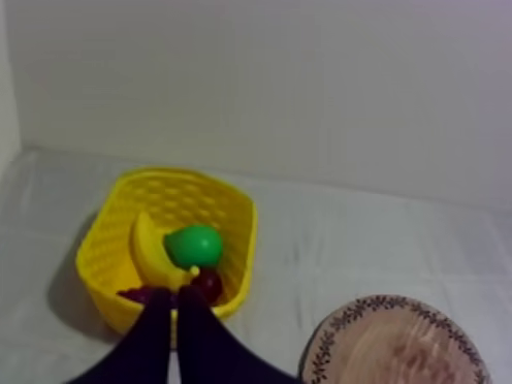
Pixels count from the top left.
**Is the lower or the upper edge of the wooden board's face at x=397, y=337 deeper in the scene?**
upper

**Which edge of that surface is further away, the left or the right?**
right

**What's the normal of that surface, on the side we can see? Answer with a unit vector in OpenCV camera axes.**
(0.16, -0.75, -0.64)

